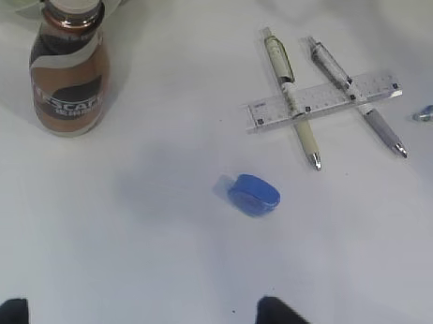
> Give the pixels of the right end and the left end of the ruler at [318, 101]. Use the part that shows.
[400, 78] and [246, 122]
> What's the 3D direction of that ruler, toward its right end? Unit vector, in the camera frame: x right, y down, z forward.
x=0.87, y=-0.26, z=0.42
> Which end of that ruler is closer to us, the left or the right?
left
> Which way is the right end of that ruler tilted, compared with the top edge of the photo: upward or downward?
up
